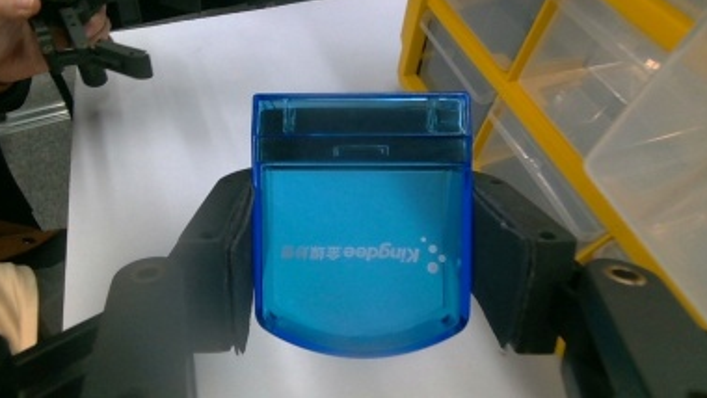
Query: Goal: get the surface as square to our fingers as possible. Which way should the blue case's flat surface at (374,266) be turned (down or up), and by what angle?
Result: turn it 23° down
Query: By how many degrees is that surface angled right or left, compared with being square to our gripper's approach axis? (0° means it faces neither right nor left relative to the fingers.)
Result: 2° left
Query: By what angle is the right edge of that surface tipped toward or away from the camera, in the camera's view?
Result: 6° away
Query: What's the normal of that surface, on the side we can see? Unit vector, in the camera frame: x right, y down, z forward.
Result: (0.05, -0.03, -1.00)
